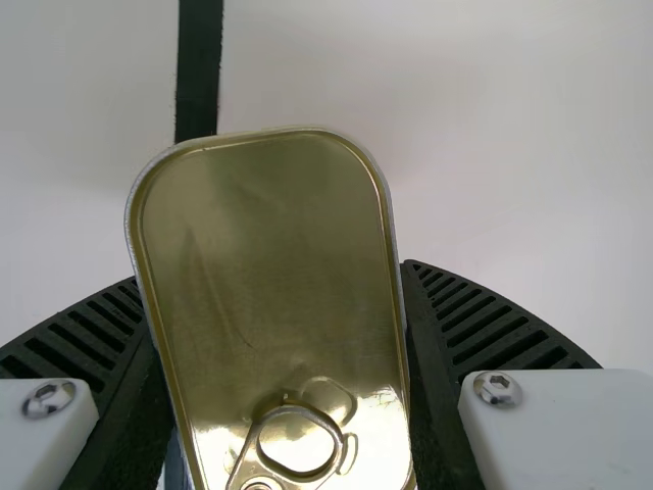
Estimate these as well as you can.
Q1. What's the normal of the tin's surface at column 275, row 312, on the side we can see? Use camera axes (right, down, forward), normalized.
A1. [0.13, 0.09, -0.99]

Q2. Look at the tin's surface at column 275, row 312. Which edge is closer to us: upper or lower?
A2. upper

